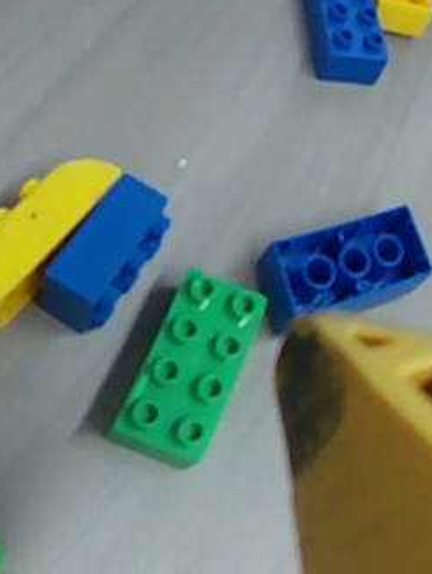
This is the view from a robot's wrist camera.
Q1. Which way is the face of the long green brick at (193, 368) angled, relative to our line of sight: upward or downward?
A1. Upward

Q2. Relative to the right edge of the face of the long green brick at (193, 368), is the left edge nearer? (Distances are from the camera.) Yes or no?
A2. Yes

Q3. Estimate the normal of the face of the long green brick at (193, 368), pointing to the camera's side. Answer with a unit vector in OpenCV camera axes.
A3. x=0.24, y=-0.38, z=-0.89

